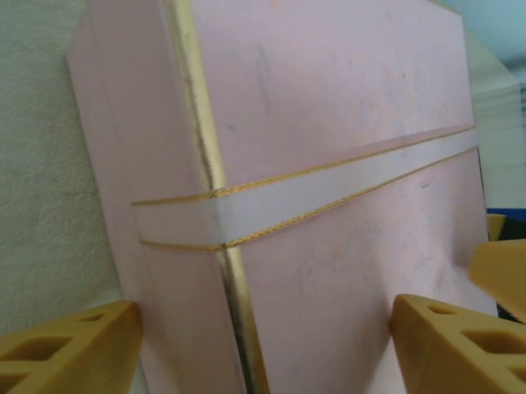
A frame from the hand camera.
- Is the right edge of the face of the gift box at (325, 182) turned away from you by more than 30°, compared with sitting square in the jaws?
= yes
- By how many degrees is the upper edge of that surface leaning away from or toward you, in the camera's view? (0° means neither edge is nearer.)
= 6° away from me
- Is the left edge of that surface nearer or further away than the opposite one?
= nearer
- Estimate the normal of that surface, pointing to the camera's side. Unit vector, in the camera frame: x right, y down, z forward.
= [0.66, -0.03, -0.75]
